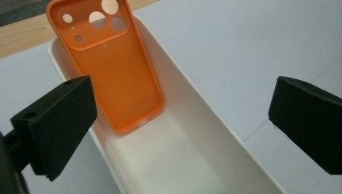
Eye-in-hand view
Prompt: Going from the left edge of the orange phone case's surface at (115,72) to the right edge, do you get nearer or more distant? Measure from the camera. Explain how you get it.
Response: Normal (right, down, forward): [0.43, 0.31, -0.85]
Result: More distant.

